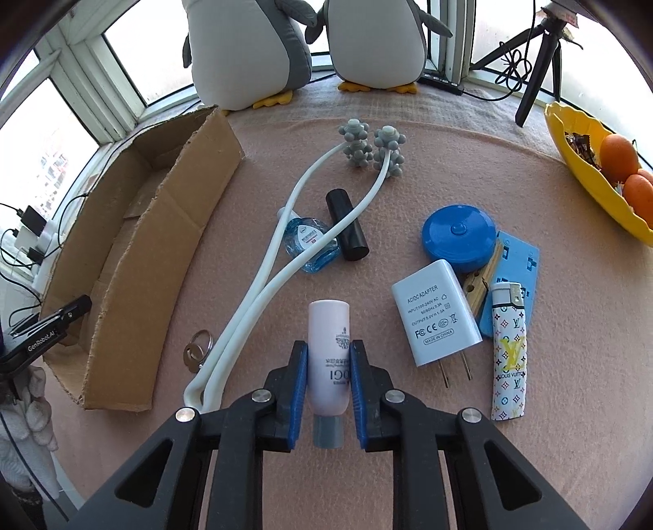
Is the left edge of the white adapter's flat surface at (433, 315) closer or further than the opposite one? Further
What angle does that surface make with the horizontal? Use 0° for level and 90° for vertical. 33 degrees
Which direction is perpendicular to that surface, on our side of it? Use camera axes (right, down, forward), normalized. [-0.65, -0.23, -0.73]
